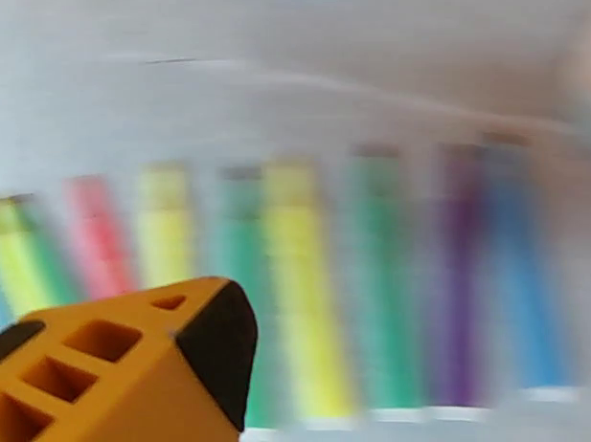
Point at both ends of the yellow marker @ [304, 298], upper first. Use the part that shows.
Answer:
[286, 162] and [331, 428]
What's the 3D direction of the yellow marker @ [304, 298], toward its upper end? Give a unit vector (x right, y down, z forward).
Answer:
x=-0.09, y=-0.93, z=0.35
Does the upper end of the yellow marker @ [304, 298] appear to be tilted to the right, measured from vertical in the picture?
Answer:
No.
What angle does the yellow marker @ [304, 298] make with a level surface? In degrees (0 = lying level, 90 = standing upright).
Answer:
3°.
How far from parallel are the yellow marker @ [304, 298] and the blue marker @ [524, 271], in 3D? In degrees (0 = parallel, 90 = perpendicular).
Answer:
6°.
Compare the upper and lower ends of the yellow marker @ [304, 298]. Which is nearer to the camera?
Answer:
Lower.
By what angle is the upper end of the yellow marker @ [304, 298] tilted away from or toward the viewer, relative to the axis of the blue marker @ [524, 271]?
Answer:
1° away.
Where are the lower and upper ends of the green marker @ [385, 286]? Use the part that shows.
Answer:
[397, 421] and [378, 147]
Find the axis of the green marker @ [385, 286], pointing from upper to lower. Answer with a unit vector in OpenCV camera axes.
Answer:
x=-0.04, y=0.93, z=-0.36
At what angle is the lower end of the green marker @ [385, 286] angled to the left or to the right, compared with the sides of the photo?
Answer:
4° right.
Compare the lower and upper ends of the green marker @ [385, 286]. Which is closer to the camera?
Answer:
Lower.
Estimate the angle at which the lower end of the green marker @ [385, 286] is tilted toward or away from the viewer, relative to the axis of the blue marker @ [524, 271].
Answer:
1° toward.
